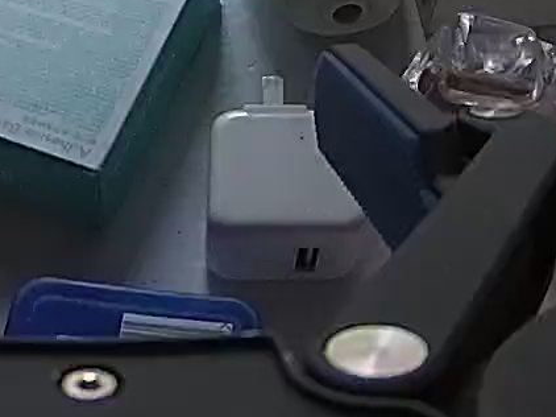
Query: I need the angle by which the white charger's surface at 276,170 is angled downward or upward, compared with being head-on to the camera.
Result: 35° upward
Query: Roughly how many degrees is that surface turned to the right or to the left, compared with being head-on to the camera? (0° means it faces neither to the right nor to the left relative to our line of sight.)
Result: 1° to the right
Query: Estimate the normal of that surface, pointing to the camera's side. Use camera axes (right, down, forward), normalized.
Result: [0.02, -0.54, -0.84]
